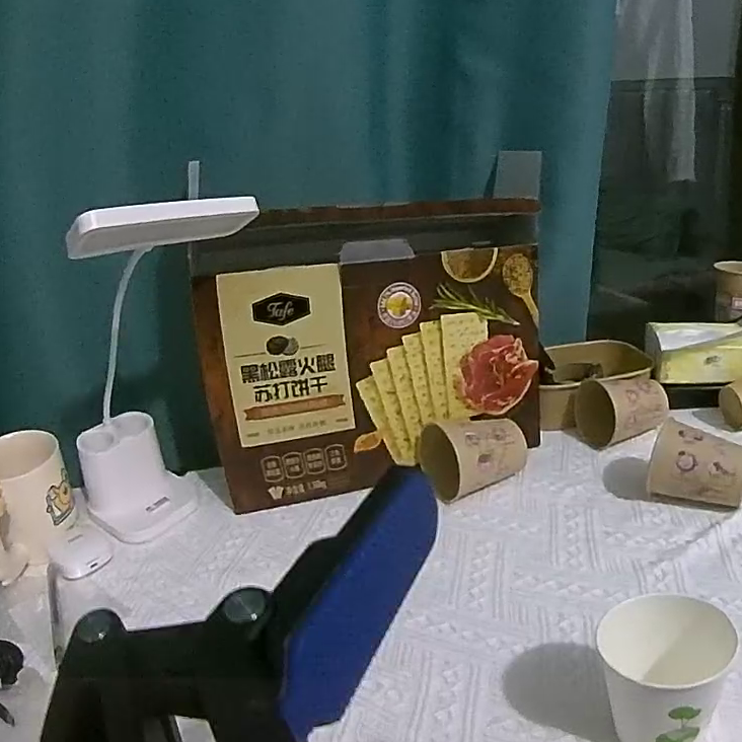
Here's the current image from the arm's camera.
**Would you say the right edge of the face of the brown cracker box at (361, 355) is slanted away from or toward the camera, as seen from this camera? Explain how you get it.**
Normal (right, down, forward): [0.24, 0.31, -0.92]
Result: away from the camera

